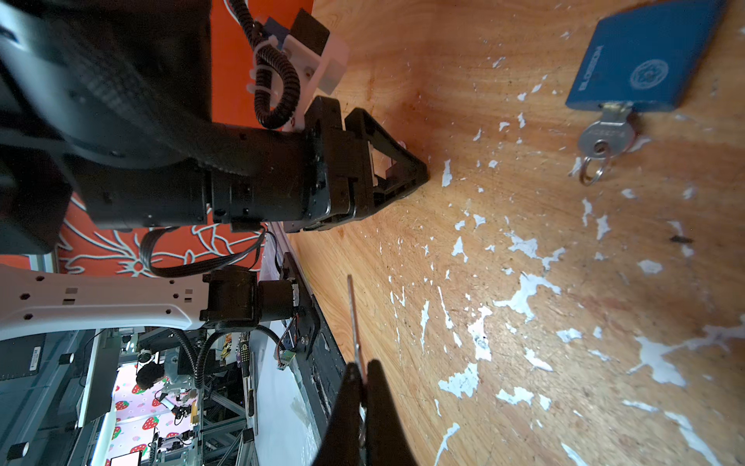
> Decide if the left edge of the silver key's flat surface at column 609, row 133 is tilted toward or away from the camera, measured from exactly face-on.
Away.
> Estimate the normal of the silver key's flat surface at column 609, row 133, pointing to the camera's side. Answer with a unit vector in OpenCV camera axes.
[-0.81, -0.06, -0.58]
